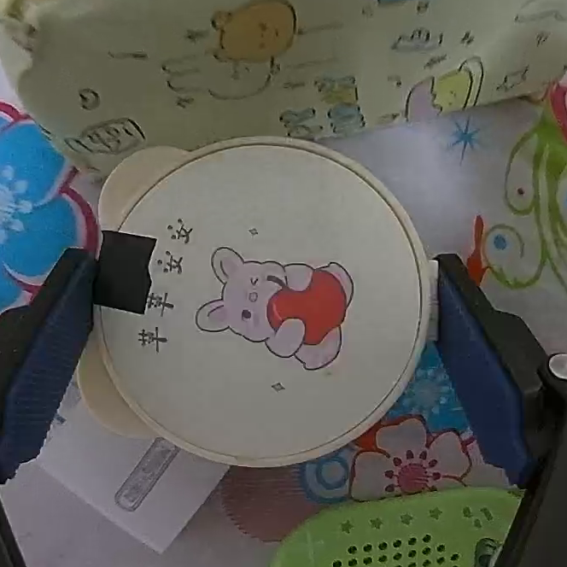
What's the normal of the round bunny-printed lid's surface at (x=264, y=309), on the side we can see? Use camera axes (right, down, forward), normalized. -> x=-0.06, y=-0.11, z=-0.99
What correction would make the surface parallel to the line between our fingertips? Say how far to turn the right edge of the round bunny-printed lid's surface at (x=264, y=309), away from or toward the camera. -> Turn it 7 degrees away from the camera
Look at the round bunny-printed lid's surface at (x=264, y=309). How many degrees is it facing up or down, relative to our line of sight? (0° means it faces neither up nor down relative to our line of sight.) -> 4 degrees up
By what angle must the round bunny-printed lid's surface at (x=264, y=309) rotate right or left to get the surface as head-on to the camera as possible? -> Turn it 5 degrees right
